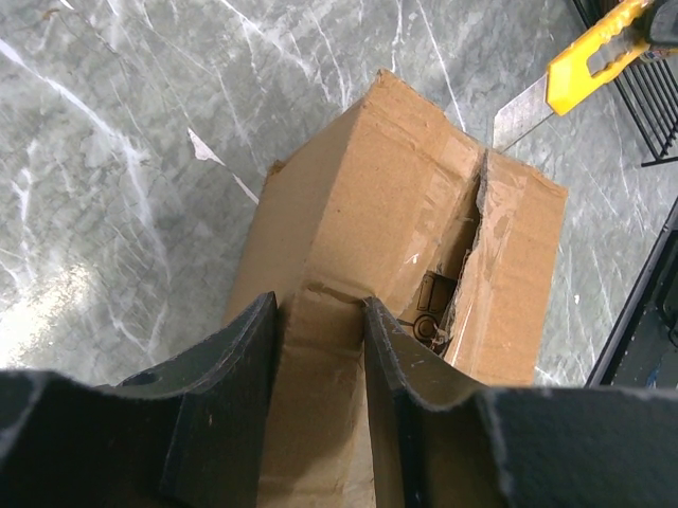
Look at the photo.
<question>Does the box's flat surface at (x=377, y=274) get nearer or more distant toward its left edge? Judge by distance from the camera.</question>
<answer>Nearer.</answer>
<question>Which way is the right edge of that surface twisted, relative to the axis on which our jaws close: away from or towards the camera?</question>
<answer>Away.</answer>
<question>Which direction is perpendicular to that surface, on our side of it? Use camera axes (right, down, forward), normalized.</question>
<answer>(0.42, -0.02, -0.91)</answer>
